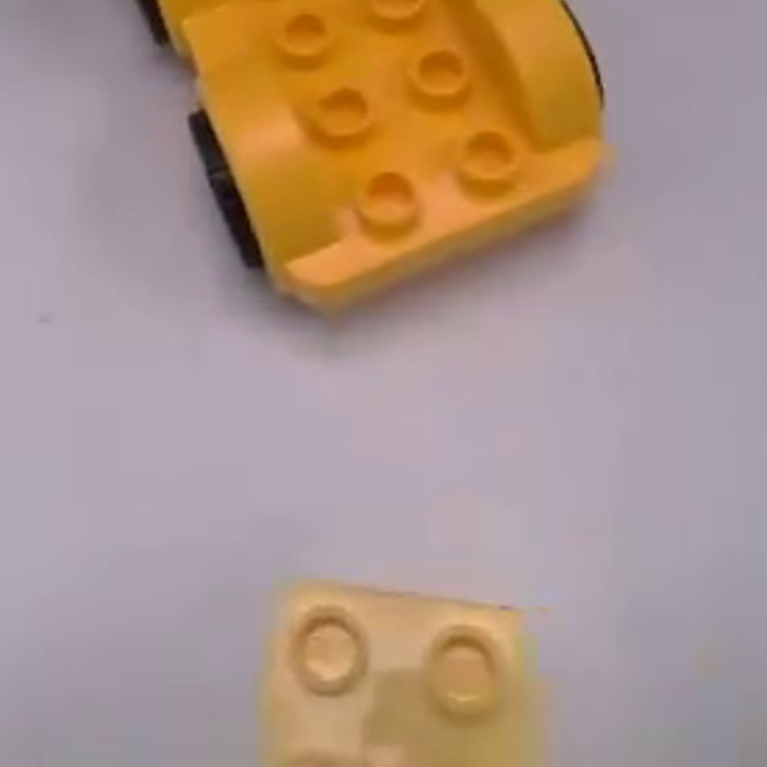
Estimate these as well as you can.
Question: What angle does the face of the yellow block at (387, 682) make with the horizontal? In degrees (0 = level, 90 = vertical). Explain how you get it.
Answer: Normal (right, down, forward): x=-0.02, y=-0.21, z=-0.98
Up: x=-0.03, y=-0.29, z=-0.96
Result: 4 deg

